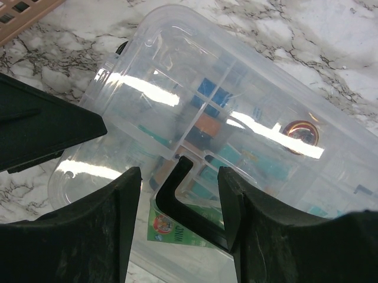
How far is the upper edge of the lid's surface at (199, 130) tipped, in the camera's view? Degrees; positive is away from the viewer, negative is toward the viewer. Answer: -6
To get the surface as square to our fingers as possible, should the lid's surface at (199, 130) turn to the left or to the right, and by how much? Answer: Turn it right by 2 degrees.
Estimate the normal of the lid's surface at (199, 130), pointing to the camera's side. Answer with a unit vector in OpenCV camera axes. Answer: (-0.02, 0.16, -0.99)
